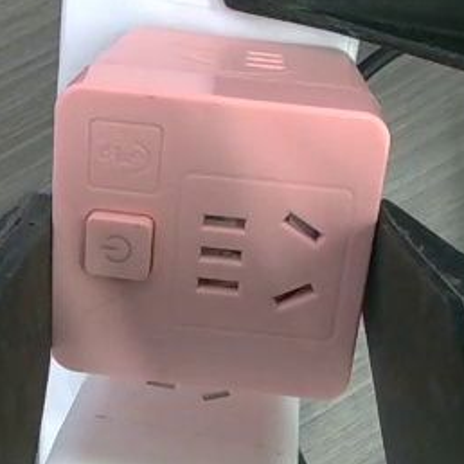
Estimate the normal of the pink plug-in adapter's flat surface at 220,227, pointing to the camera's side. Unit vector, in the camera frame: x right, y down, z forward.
x=0.00, y=0.38, z=-0.92
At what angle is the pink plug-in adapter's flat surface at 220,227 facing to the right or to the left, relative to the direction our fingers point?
1 degree left
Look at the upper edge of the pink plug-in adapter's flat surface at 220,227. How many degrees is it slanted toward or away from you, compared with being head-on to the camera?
22 degrees toward
